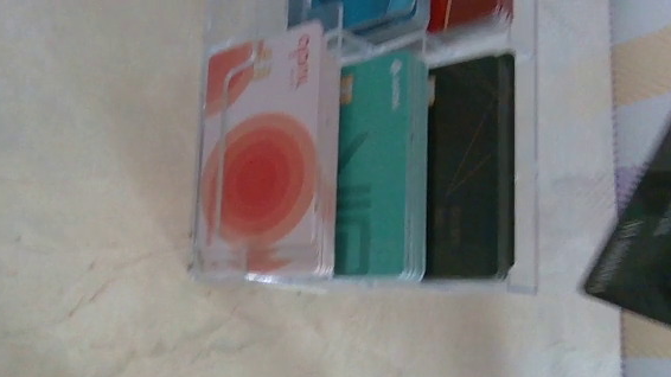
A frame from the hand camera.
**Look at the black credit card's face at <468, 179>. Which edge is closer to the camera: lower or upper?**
lower

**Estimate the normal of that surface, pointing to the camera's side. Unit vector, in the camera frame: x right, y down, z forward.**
(-0.36, -0.31, -0.88)

